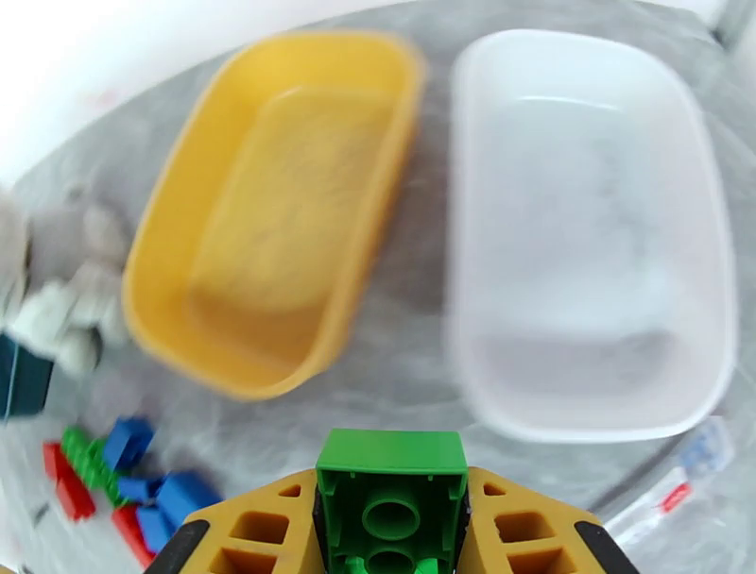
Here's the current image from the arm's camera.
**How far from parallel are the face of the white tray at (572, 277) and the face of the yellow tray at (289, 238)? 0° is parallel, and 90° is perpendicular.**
0 deg

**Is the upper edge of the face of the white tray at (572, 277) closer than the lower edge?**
no

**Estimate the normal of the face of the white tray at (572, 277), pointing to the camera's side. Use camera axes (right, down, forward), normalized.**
[-0.21, -0.19, -0.96]

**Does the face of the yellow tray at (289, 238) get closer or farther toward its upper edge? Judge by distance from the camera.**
farther

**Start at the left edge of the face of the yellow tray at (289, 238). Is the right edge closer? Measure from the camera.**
yes

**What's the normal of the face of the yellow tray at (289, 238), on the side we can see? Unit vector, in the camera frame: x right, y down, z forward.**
[-0.21, -0.20, -0.96]

